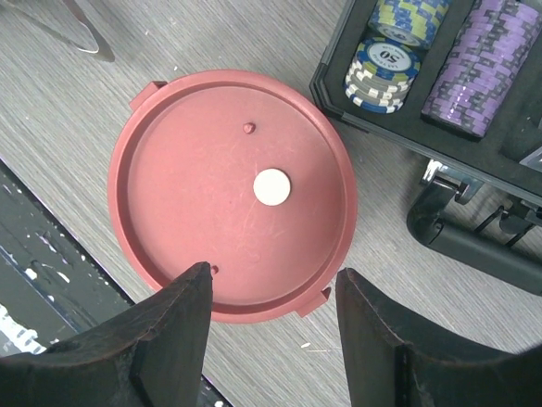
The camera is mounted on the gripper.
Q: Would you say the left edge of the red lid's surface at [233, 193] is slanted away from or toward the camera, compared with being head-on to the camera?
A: Away from the camera.
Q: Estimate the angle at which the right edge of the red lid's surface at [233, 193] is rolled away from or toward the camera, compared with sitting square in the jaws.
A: Toward the camera by 9°.
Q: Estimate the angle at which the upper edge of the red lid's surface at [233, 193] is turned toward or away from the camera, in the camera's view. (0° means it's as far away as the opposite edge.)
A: Toward the camera by 9°.
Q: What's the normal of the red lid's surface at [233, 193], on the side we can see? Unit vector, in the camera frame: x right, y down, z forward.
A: [-0.18, 0.18, -0.97]
